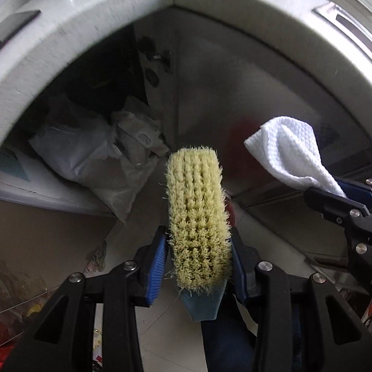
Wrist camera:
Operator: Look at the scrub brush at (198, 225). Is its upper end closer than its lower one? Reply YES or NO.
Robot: NO
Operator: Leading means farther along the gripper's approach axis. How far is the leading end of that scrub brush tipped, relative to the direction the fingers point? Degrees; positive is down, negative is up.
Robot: -47
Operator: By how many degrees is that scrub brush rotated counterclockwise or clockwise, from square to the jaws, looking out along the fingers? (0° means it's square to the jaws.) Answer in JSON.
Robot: {"direction": "counterclockwise", "degrees": 6}
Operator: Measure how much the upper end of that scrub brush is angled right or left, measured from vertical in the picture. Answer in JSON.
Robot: {"direction": "left", "degrees": 5}
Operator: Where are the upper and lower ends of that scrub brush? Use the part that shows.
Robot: (192, 147) and (204, 302)
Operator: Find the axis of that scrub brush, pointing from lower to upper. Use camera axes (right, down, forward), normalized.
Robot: x=-0.05, y=-0.90, z=0.44
